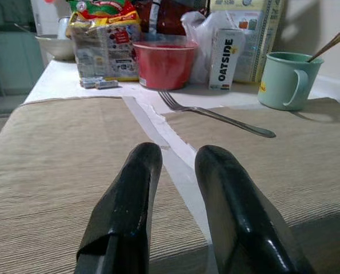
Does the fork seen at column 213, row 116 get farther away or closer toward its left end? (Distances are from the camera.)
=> farther away
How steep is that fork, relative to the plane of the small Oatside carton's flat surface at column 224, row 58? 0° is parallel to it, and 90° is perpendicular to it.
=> 35 degrees
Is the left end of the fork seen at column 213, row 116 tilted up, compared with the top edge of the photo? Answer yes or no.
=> yes
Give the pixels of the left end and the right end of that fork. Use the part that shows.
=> column 156, row 98 and column 276, row 135
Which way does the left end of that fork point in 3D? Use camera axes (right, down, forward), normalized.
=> [-0.78, -0.32, 0.53]
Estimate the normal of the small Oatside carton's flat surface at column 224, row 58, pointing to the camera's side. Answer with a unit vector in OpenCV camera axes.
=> [-0.05, 0.57, -0.82]
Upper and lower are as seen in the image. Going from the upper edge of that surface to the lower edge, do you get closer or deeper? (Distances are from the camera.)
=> deeper
